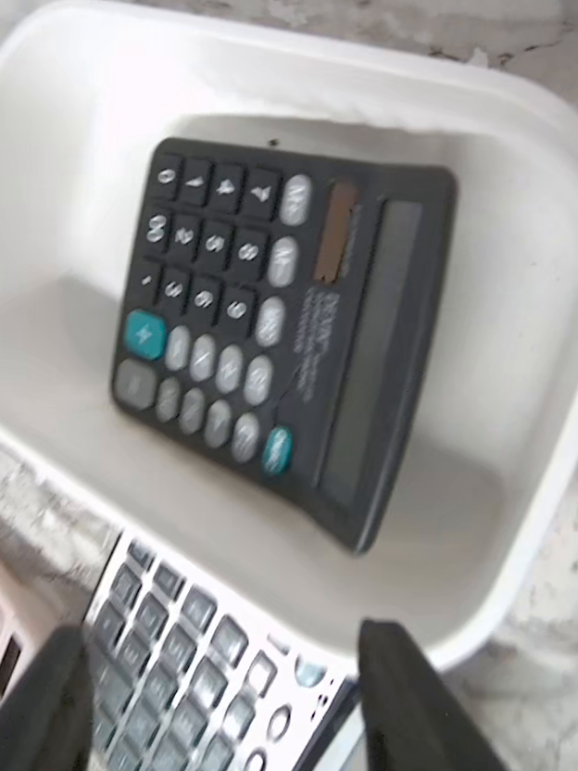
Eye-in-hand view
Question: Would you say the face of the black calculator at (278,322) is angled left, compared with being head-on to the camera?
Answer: Yep

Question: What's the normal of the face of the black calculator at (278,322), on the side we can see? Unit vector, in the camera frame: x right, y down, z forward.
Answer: (-0.55, 0.09, -0.83)

